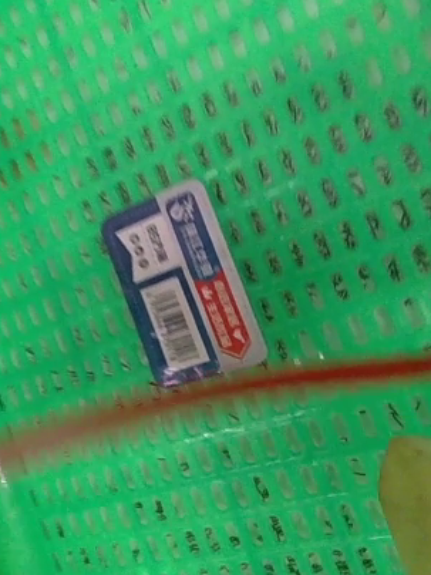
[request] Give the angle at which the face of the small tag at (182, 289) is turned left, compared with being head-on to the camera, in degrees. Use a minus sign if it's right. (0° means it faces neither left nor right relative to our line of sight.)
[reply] 18
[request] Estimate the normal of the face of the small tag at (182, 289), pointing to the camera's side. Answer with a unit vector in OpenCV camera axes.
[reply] x=-0.25, y=0.11, z=-0.96
